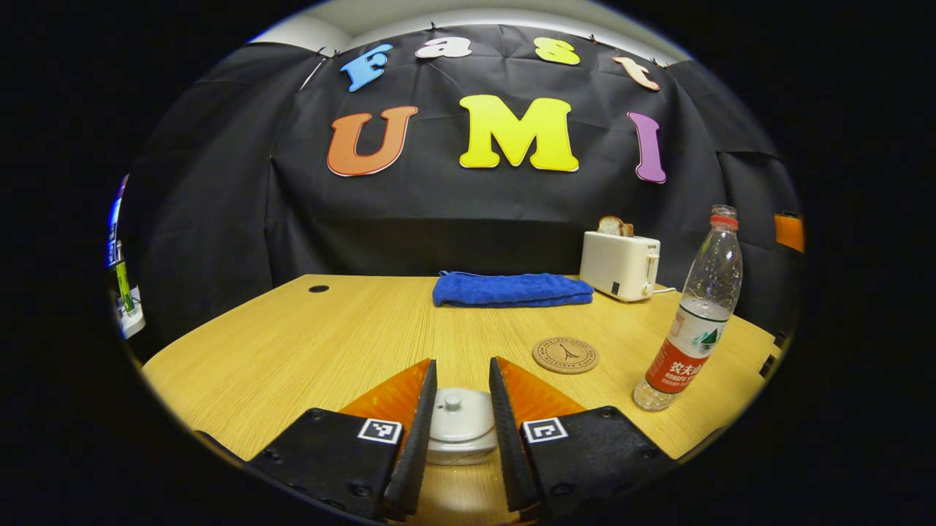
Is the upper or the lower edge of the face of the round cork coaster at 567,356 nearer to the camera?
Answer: the lower edge
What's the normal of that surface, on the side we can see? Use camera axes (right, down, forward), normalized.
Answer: x=-0.03, y=-0.99, z=-0.17
